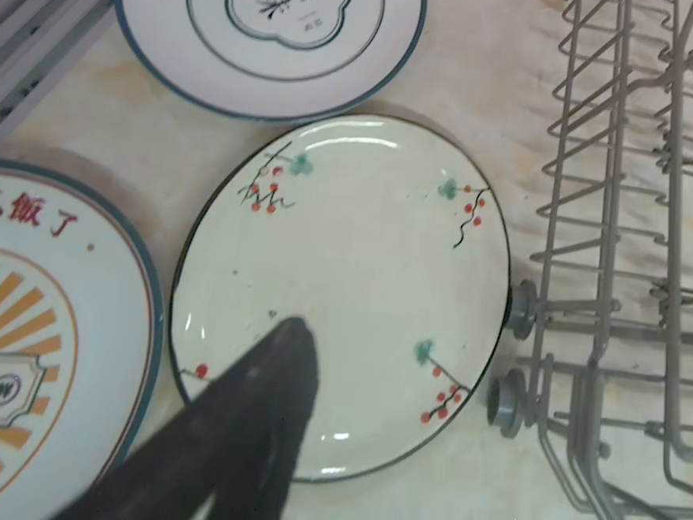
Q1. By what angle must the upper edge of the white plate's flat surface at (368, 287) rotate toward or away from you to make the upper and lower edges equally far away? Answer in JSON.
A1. {"turn": "toward", "degrees": 3}

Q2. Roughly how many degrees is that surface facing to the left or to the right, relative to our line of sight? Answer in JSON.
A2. {"direction": "right", "degrees": 5}

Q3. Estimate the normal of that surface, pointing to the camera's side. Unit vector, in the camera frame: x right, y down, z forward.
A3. x=0.06, y=-0.09, z=-0.99

